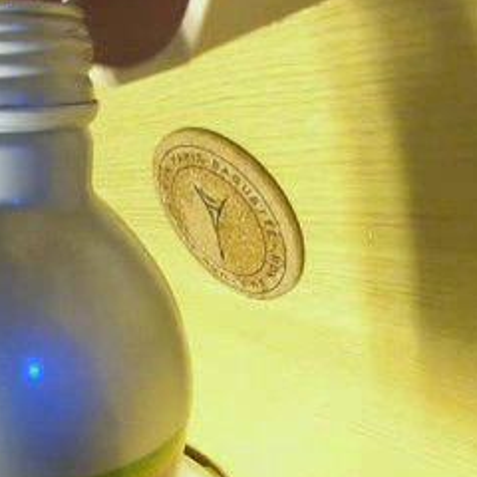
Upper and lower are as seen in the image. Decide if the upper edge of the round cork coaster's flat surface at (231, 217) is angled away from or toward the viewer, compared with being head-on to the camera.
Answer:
toward
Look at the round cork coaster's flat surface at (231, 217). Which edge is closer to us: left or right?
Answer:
right
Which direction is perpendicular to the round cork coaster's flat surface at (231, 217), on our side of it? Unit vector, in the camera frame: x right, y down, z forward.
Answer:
(-0.66, 0.51, -0.56)
